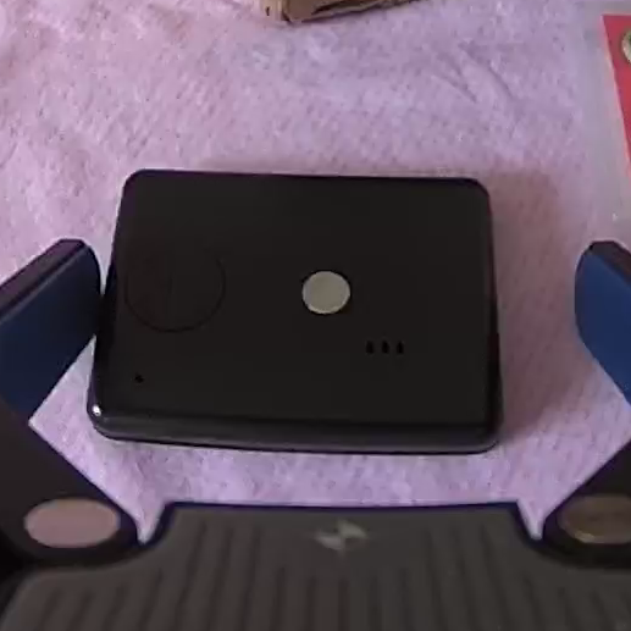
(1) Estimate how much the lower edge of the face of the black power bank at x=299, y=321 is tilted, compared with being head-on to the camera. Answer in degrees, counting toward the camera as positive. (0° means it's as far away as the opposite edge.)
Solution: 22
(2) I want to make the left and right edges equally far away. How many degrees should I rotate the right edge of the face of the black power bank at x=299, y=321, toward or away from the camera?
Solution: turn it away from the camera by 3 degrees
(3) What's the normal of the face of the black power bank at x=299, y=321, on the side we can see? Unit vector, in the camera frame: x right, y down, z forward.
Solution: [-0.03, -0.38, -0.92]
